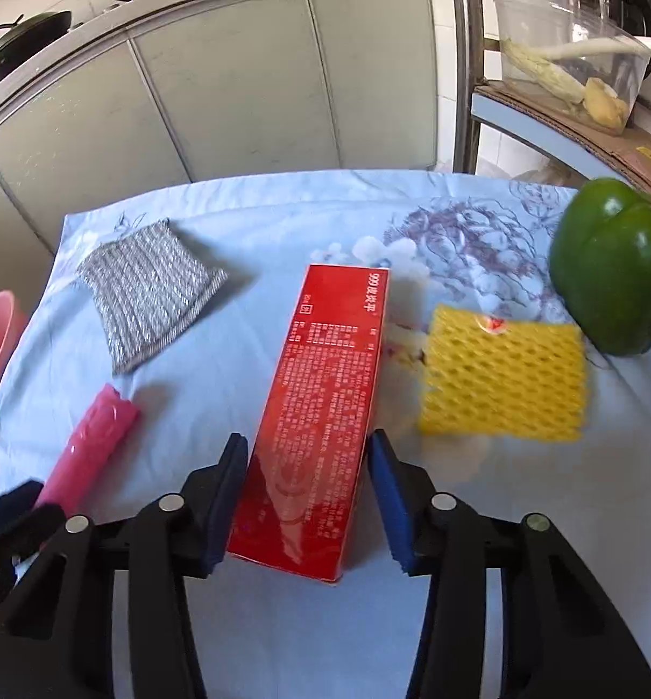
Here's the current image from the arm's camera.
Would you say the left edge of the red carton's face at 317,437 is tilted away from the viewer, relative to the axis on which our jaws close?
Yes

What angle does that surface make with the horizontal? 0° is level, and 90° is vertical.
1°

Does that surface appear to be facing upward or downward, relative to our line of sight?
Up

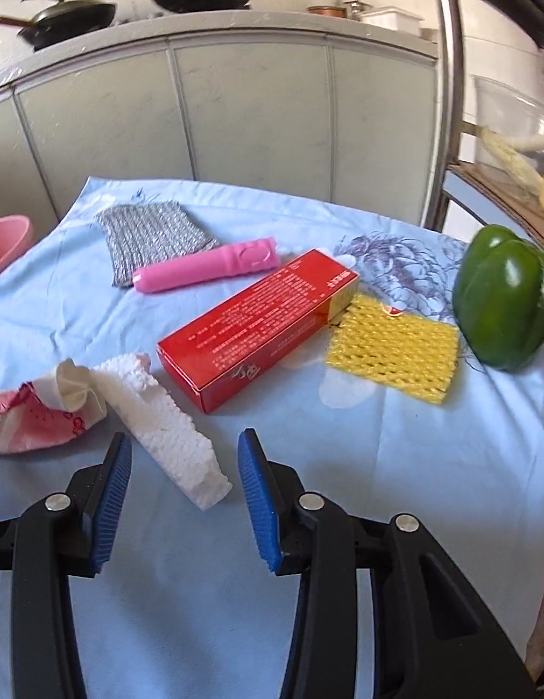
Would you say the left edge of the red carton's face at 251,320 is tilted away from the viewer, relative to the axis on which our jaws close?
Yes

